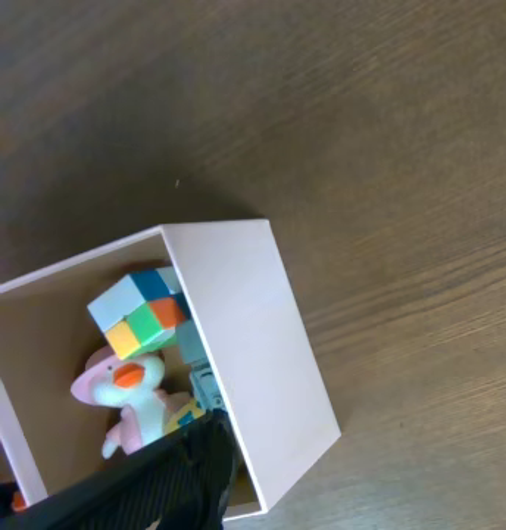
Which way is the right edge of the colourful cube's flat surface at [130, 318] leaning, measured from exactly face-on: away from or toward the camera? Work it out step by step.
Normal (right, down, forward): x=-0.54, y=0.12, z=-0.83
Result: Toward the camera

